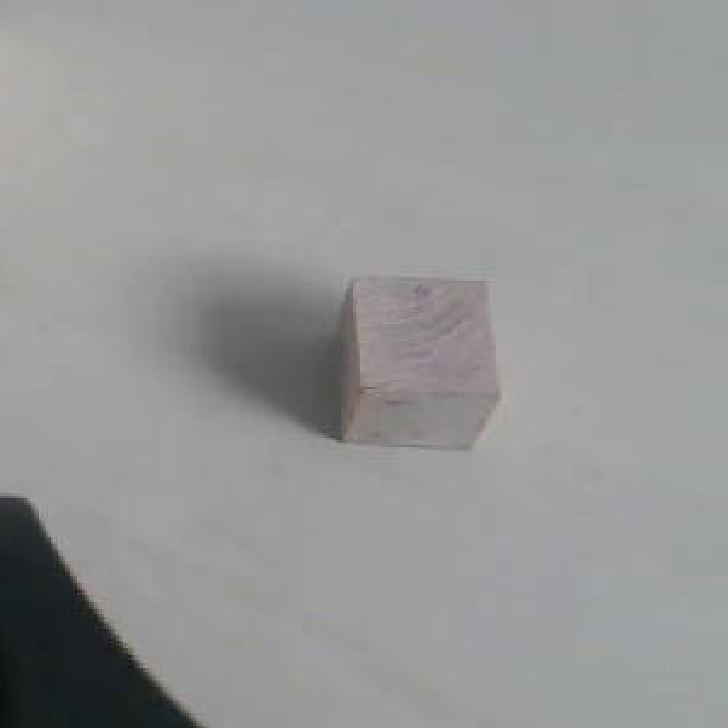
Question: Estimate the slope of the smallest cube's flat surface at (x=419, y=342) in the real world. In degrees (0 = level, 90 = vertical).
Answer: 0°.

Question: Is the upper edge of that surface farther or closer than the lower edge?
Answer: Farther.

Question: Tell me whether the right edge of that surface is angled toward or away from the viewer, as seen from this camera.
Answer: Away.

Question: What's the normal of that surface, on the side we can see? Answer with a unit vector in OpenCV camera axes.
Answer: (0.16, -0.44, -0.88)

